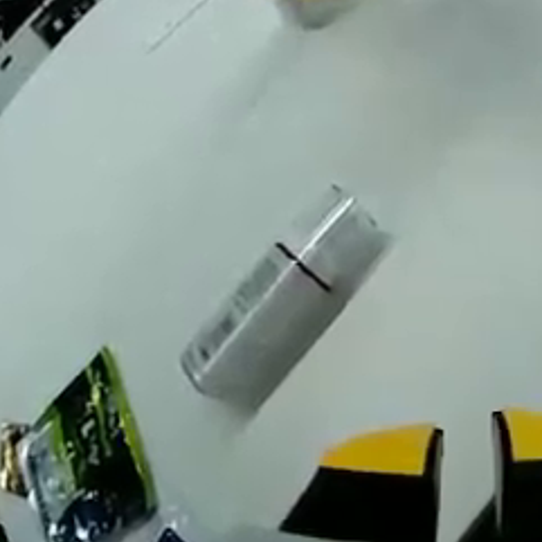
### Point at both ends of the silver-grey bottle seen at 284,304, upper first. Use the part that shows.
367,212 and 205,398

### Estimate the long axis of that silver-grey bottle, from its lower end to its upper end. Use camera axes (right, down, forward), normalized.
(0.67, -0.74, -0.05)

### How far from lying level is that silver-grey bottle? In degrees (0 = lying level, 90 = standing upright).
1 deg

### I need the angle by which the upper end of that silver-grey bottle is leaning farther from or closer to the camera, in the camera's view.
closer by 5 deg

